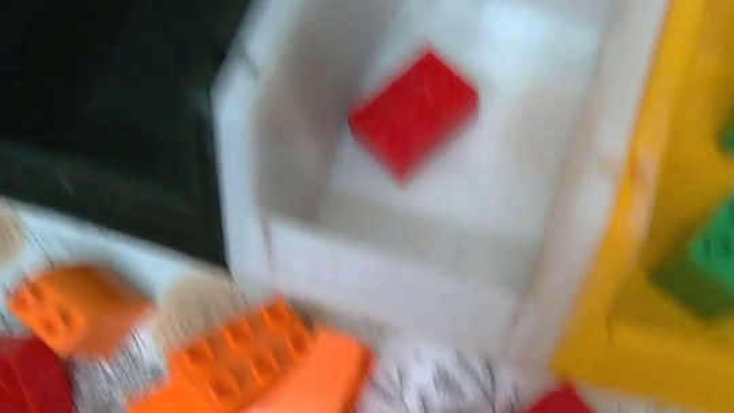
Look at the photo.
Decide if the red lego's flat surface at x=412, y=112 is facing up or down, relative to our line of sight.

up

